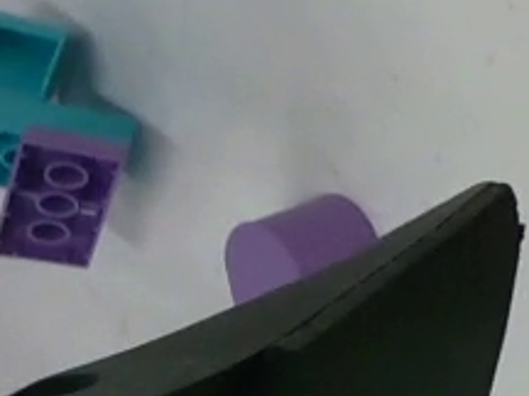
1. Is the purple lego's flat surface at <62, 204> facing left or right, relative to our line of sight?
left
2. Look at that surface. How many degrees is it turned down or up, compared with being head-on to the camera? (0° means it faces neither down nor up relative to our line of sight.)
down by 46 deg
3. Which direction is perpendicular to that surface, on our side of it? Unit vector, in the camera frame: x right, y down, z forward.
x=-0.11, y=0.70, z=-0.71
